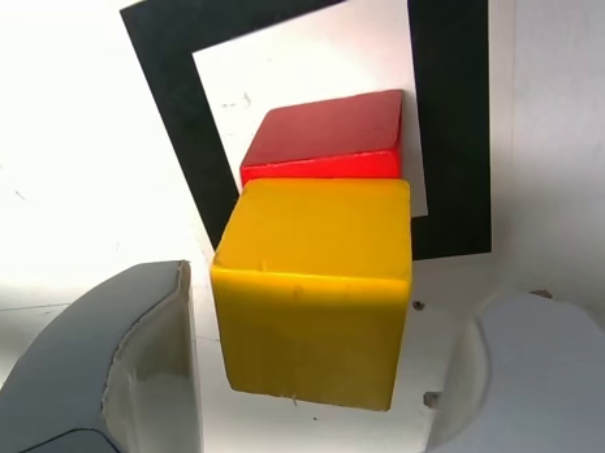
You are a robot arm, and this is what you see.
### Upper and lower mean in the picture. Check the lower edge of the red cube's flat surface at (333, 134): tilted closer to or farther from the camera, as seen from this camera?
closer

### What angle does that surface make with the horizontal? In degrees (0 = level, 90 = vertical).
89°

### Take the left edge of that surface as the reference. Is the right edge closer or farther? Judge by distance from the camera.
closer

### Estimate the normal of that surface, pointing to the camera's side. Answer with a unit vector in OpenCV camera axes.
(-0.14, -0.85, -0.51)

